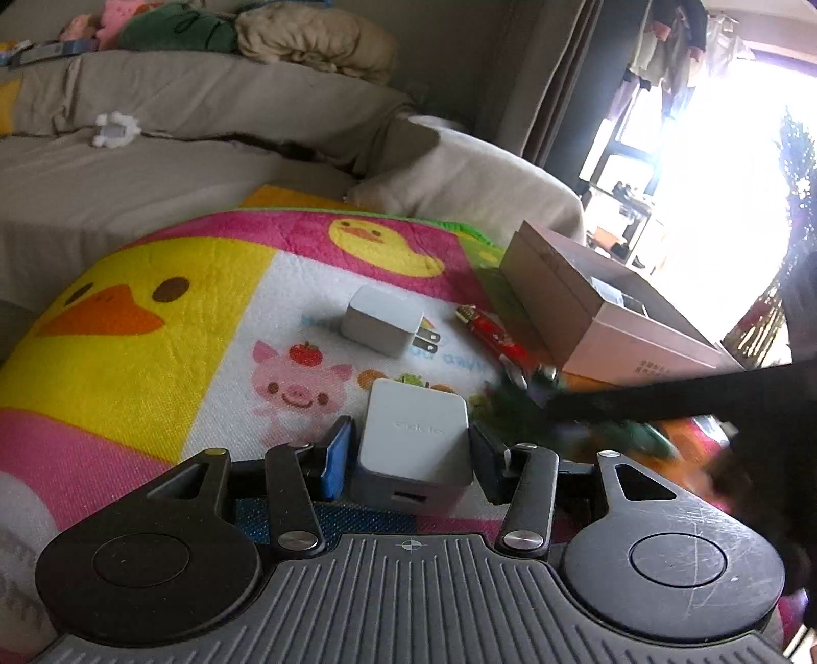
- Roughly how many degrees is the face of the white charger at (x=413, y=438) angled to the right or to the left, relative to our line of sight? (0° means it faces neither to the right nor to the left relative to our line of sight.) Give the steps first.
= Normal (right, down, forward): [0.20, -0.81, -0.56]
Result: Right by 15°
